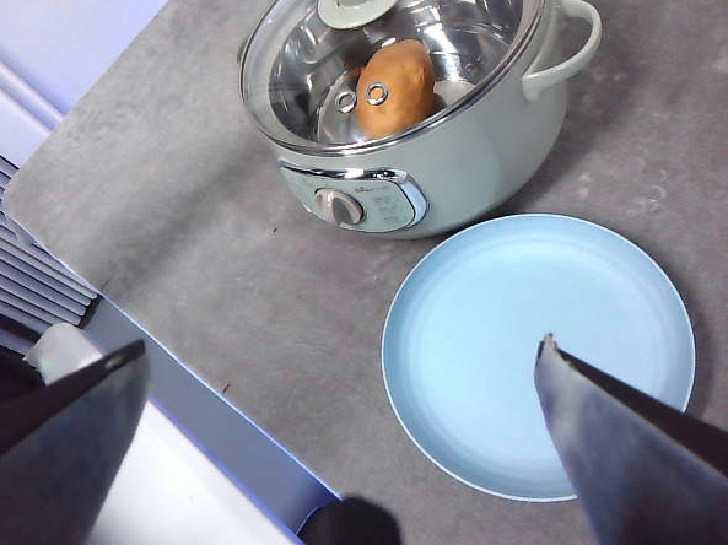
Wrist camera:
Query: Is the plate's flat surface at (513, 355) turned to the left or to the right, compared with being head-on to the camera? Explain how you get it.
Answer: Normal (right, down, forward): [-0.37, -0.43, -0.83]
Result: Left.
